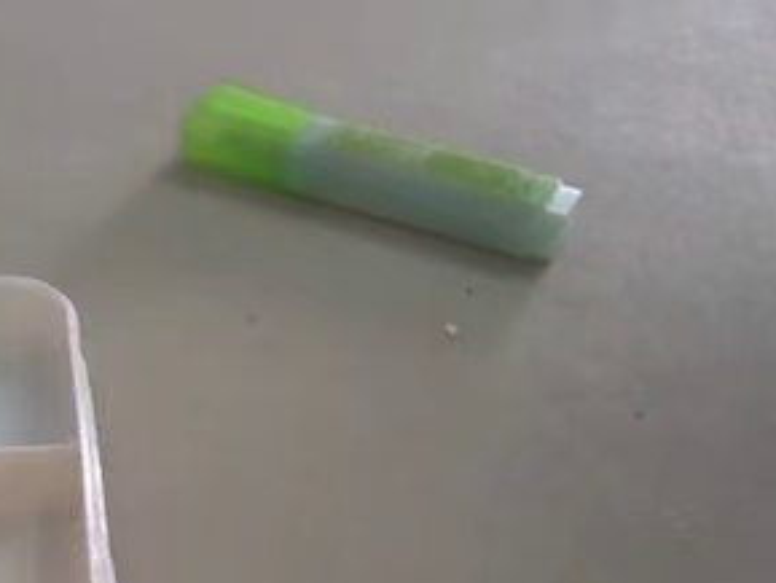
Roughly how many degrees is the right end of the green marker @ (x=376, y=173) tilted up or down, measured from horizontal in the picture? Down by 15°.
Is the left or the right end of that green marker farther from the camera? Left.
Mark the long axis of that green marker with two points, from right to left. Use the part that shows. (x=569, y=226) and (x=185, y=122)
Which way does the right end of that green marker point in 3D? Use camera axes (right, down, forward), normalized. (0.93, 0.29, -0.21)
